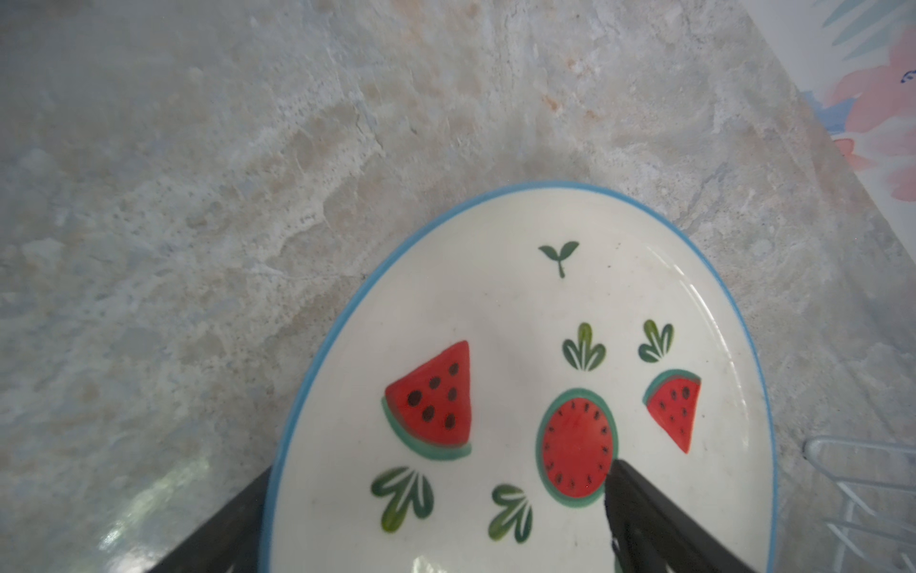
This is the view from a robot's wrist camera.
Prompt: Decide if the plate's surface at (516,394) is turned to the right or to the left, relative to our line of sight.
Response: right

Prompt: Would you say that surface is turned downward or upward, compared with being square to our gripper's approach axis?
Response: up

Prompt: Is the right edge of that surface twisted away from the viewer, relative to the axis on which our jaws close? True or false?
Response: true

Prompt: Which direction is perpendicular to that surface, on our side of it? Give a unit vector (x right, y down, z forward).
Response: (0.37, -0.09, -0.93)

